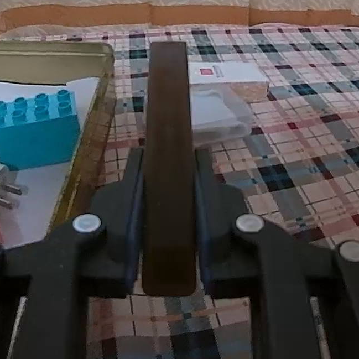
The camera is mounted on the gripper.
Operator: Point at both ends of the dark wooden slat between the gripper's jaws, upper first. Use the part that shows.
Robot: (168, 42) and (169, 296)
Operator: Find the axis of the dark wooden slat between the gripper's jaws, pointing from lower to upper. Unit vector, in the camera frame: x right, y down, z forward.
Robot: (-0.02, -0.91, 0.42)
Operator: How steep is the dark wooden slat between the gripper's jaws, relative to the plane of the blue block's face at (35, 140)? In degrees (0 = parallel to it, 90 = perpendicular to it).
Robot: 62 degrees
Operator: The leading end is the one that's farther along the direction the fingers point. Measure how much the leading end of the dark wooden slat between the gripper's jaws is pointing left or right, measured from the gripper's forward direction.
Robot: 0 degrees
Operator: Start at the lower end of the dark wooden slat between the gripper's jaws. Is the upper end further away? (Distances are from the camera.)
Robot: yes
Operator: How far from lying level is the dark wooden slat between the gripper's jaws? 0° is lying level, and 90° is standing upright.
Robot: 18 degrees
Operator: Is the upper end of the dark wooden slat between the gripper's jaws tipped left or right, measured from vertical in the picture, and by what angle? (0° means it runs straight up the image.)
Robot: 0 degrees
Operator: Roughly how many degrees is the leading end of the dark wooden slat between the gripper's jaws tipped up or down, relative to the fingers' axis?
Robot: up by 32 degrees
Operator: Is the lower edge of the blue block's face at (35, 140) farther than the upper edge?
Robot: yes
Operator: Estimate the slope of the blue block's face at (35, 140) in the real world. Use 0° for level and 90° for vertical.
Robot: 86 degrees
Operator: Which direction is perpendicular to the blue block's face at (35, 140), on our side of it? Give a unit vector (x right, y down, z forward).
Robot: (0.34, 0.64, -0.68)
